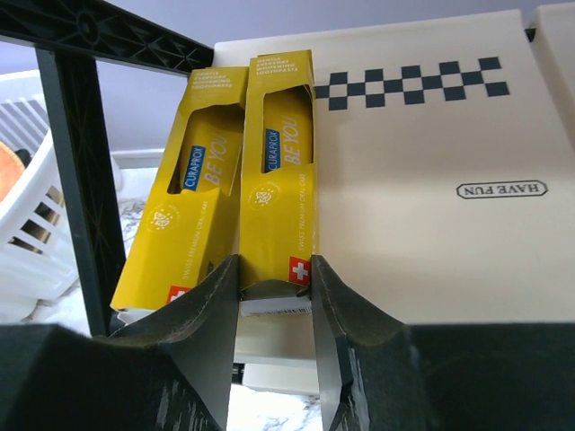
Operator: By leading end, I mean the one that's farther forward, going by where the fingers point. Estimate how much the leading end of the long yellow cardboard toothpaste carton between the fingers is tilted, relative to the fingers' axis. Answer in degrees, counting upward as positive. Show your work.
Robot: Ends: upper column 280, row 49; lower column 279, row 316
Axis, lower to upper (right, down, forward): x=-0.01, y=-0.83, z=0.55
Fingers: x=0.00, y=-0.76, z=0.65
Result: 7
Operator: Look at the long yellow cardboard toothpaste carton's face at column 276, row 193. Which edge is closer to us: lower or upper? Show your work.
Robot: Normal (right, down, forward): x=-0.06, y=-0.52, z=-0.85
Result: the lower edge
